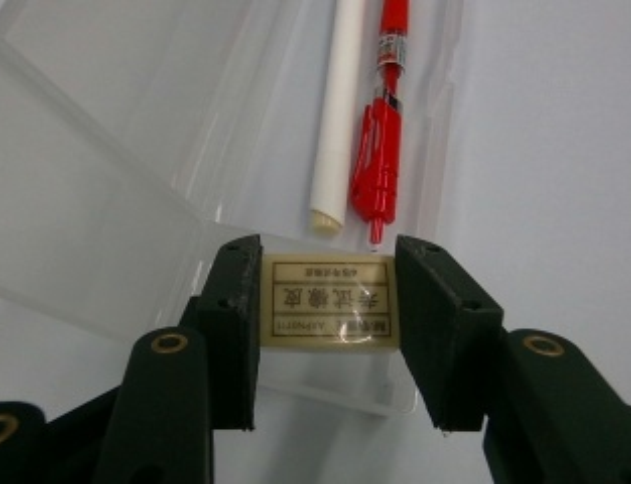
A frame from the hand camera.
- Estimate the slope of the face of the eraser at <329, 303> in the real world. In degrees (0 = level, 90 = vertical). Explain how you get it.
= Normal (right, down, forward): (0.10, -0.33, -0.94)
Up: (0.04, -0.38, -0.92)
Result: 5°.
